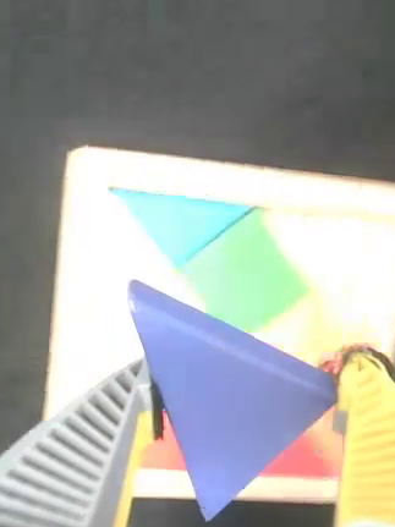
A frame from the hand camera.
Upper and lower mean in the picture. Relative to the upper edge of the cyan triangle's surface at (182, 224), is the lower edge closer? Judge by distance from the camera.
no
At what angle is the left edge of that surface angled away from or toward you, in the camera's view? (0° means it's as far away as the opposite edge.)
3° toward
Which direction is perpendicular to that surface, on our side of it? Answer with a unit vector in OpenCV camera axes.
[0.07, 0.21, -0.97]
